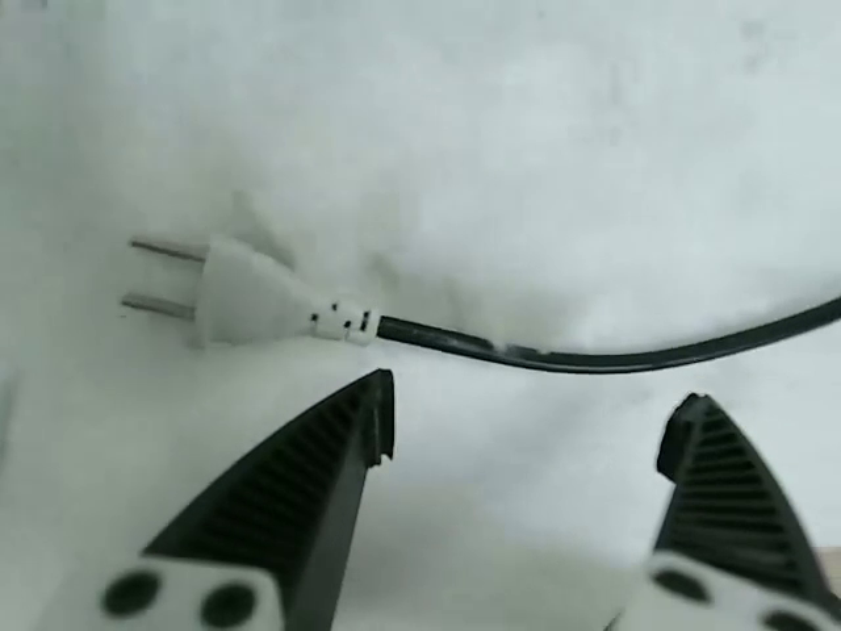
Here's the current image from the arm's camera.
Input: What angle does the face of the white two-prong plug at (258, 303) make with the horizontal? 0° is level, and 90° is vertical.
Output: 2 degrees.
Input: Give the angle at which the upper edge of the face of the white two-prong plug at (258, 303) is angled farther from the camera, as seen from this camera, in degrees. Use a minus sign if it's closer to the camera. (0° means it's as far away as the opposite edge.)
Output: -26
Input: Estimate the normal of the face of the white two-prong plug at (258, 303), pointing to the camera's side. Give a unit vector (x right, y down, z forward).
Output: x=0.03, y=0.45, z=-0.89
